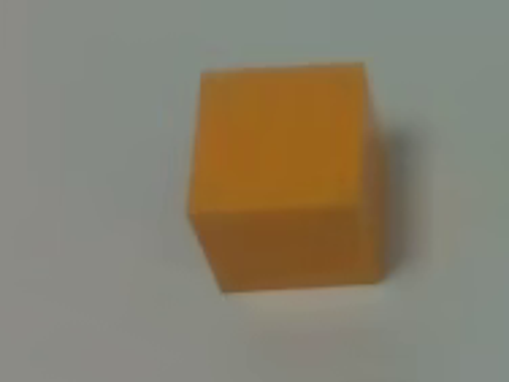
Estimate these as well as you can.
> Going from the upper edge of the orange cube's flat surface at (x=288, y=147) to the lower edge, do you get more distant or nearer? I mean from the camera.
nearer
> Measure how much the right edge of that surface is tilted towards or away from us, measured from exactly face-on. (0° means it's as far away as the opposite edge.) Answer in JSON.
{"direction": "towards", "degrees": 11}
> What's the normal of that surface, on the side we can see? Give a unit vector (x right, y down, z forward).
(-0.17, -0.50, -0.85)
